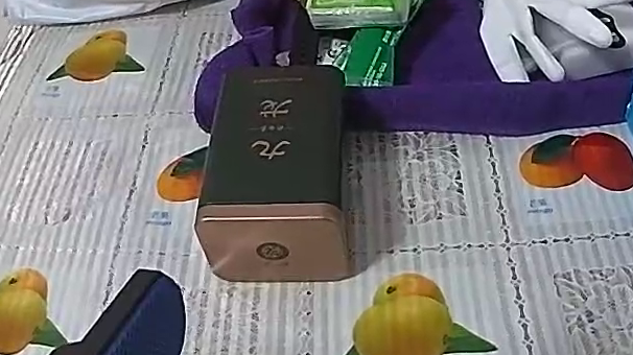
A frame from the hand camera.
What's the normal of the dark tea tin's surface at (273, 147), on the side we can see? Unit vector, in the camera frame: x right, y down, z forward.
(-0.09, -0.63, -0.77)
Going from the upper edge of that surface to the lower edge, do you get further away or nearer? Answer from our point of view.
Nearer
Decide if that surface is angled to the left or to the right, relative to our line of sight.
Left
